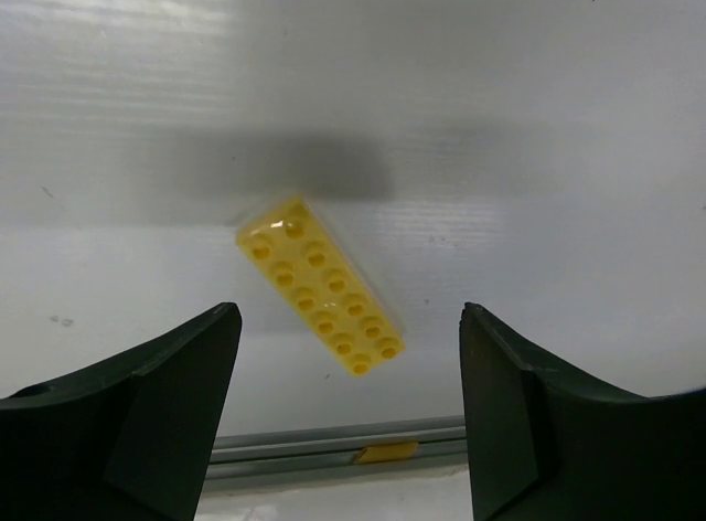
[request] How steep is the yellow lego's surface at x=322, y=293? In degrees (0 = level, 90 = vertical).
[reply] 3 degrees
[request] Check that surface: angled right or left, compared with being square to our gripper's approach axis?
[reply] Right
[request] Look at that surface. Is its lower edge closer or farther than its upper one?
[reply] Farther
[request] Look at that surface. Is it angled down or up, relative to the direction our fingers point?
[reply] Up
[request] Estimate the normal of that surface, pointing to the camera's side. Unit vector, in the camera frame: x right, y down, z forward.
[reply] (0.20, 0.44, -0.88)
